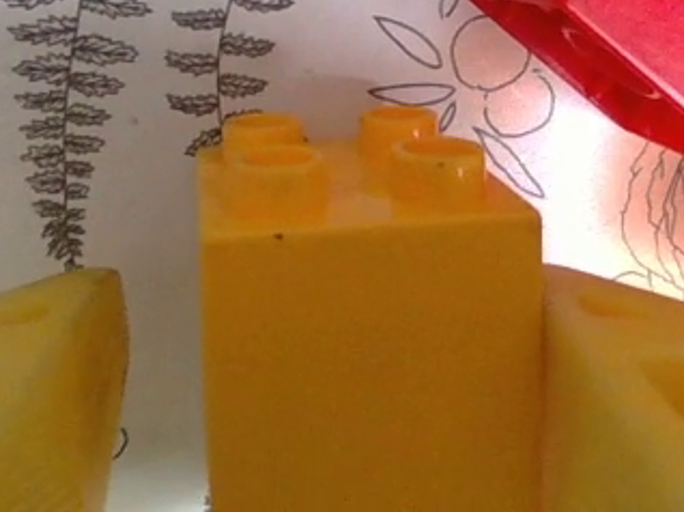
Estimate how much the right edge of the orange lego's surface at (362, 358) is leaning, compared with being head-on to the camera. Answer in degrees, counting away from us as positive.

13

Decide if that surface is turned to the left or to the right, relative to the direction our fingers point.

to the right

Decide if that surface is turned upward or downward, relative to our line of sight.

downward

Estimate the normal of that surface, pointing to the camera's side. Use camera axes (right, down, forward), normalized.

(0.17, 0.38, -0.91)

